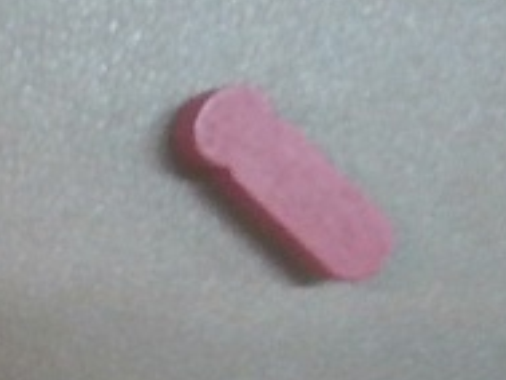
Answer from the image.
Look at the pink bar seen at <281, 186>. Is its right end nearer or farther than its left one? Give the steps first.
Ends: right <377, 273>; left <187, 101>
Axis, left to right (right, down, forward): x=0.69, y=0.65, z=0.31
Result: Farther.
